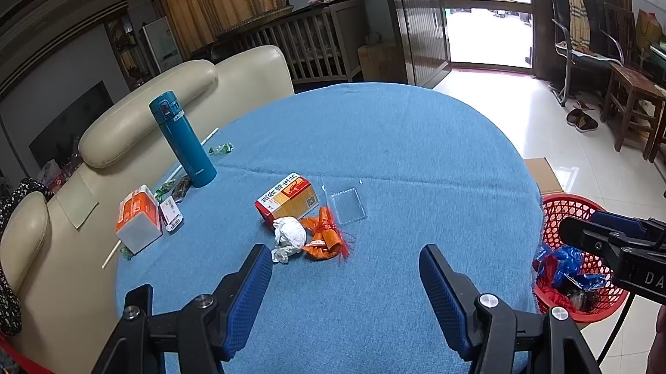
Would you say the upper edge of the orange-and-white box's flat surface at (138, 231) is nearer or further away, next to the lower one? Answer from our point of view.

Nearer.

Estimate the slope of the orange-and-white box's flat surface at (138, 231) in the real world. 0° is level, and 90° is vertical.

88°.

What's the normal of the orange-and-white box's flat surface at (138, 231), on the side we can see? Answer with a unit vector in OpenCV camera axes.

x=0.55, y=0.41, z=-0.73

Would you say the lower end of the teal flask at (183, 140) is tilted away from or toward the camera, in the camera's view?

Away.

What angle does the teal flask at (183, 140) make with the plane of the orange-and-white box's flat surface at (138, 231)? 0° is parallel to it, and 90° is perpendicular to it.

2°.

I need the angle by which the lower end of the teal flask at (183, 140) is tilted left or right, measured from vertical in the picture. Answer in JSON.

{"direction": "right", "degrees": 28}

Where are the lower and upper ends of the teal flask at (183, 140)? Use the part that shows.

(208, 184) and (160, 94)

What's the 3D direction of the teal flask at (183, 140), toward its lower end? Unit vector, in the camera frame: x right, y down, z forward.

x=0.23, y=0.75, z=0.63

